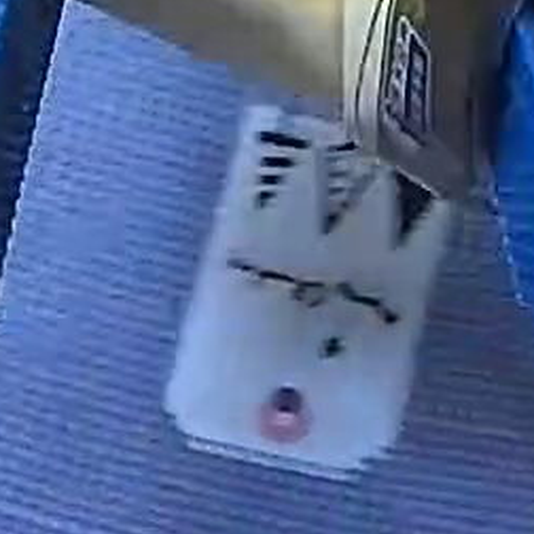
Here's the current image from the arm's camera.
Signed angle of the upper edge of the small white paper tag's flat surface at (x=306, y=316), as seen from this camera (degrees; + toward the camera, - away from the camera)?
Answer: 0
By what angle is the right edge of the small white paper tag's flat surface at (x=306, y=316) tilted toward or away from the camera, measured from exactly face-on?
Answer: 6° away from the camera.
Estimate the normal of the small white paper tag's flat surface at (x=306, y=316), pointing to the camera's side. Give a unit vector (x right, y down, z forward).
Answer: (0.07, -0.03, -1.00)
